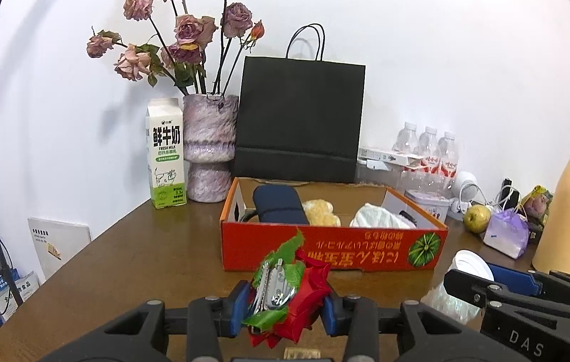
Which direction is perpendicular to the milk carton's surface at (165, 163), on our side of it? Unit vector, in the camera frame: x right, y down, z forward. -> [0.58, 0.22, -0.78]
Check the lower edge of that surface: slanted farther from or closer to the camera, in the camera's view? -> farther from the camera
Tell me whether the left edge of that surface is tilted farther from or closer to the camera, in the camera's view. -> closer to the camera
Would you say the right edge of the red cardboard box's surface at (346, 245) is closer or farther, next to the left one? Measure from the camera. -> farther
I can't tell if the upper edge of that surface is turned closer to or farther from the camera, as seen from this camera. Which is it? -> closer to the camera
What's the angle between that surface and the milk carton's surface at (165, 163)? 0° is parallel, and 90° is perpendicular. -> 31°
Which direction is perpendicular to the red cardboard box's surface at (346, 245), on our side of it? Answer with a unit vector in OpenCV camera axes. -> [0.09, 0.30, -0.95]
